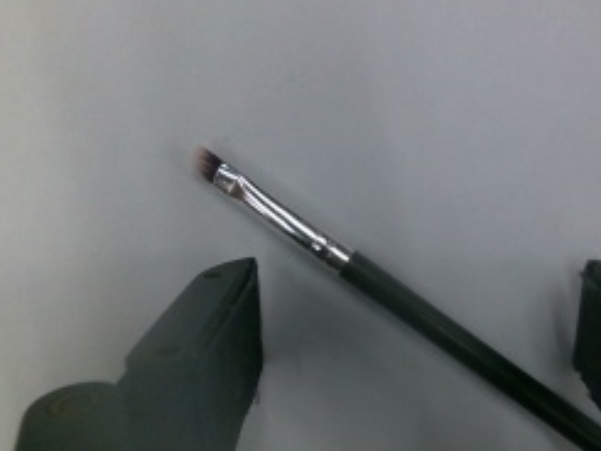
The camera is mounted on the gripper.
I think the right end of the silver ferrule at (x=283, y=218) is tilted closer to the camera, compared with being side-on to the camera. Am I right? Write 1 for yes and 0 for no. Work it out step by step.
Ends: right (x=346, y=264); left (x=216, y=170)
Axis, left to right (right, down, forward): (0.79, 0.57, -0.21)
Result: 1
